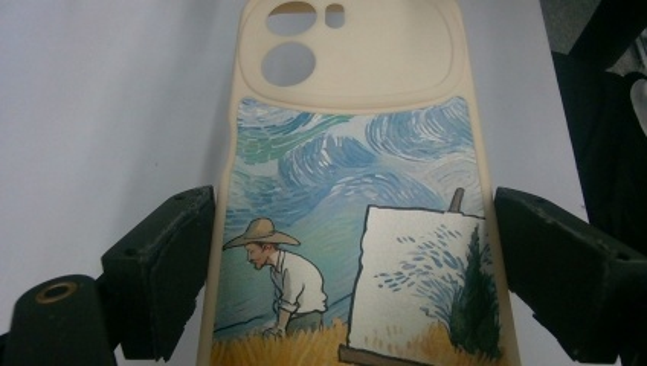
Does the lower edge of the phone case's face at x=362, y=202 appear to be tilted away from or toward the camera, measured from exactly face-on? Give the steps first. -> Normal (right, down, forward): [0.00, -0.34, -0.94]
Result: toward the camera
